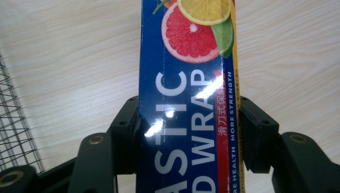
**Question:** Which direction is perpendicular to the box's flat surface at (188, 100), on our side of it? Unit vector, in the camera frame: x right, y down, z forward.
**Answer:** [-0.03, -0.18, -0.98]

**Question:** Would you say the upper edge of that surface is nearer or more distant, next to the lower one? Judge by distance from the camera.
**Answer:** More distant.

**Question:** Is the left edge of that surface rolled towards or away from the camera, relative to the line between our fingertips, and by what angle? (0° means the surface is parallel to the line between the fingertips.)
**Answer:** 2 degrees away.

